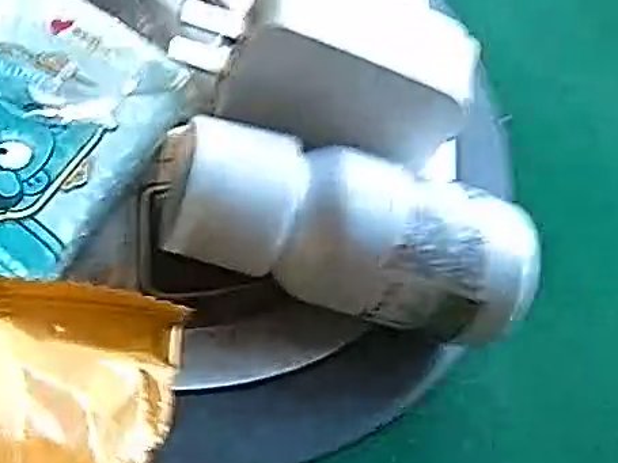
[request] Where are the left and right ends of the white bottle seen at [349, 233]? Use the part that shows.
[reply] [160, 179] and [534, 294]
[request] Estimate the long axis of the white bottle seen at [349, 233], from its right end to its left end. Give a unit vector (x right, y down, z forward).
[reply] x=-0.93, y=-0.26, z=-0.25
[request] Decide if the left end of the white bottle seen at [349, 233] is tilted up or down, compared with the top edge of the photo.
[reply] up
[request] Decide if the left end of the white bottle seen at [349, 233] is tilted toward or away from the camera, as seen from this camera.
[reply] toward
